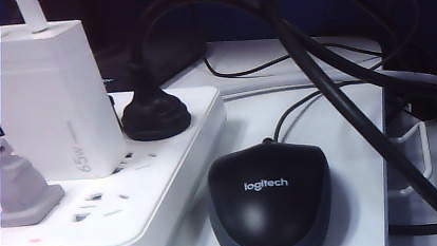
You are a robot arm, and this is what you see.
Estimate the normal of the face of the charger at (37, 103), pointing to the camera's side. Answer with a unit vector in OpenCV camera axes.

(-0.15, 0.39, -0.91)

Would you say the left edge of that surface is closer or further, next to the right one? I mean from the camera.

further

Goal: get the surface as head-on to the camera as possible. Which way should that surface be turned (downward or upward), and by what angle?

turn it 25° up

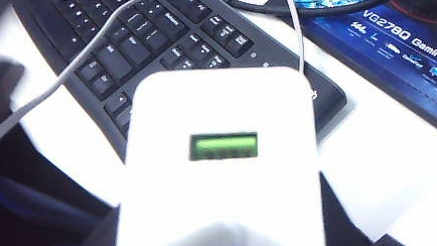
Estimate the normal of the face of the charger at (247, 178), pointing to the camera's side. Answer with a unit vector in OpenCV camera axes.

(-0.11, -0.22, -0.97)

